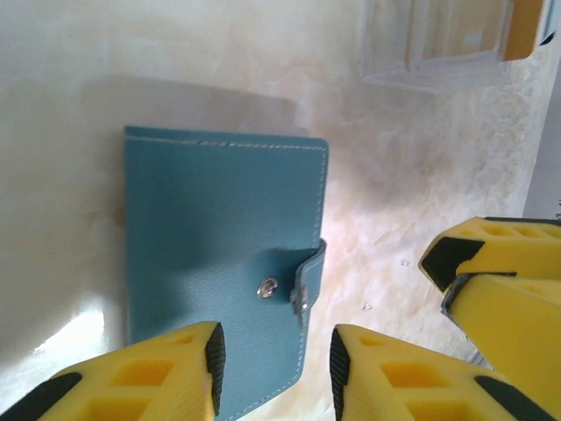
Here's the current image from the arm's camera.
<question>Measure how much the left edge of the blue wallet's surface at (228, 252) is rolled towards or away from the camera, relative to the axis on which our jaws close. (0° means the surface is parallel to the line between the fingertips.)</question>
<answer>41° towards</answer>
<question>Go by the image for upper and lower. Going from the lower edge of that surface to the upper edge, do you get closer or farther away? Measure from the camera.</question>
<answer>closer</answer>
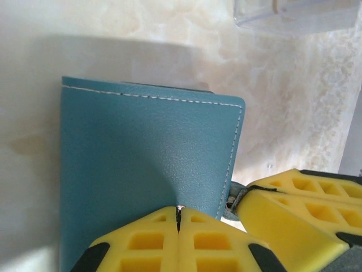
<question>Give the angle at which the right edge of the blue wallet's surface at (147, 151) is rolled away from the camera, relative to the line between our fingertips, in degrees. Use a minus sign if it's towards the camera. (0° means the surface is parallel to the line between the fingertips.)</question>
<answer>25</answer>
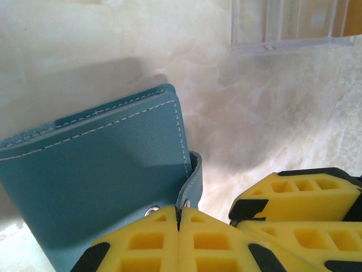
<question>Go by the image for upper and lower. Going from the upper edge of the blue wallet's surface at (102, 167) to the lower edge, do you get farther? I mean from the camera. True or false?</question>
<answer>true</answer>
